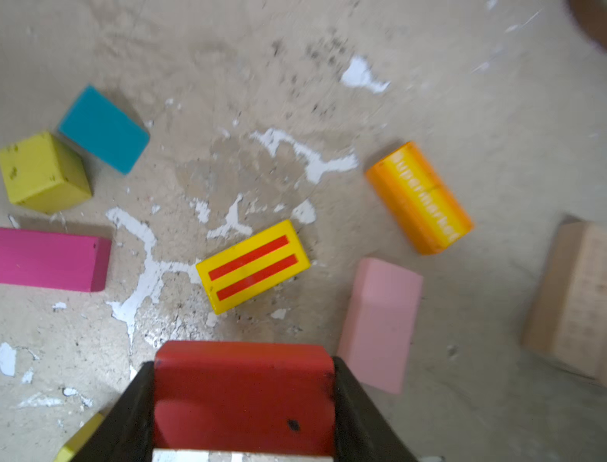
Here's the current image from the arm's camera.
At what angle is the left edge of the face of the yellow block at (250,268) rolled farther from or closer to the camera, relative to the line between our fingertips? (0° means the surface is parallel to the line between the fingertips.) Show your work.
Normal (right, down, forward): [0.24, -0.15, -0.96]
Line between the fingertips: [0.97, 0.00, 0.26]
Result: 1 degree farther.
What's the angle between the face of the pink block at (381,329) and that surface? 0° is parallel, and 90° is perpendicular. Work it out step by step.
Normal (right, down, forward): [0.21, -0.16, -0.96]
Other normal: [0.24, -0.15, -0.96]
Result: 2 degrees.
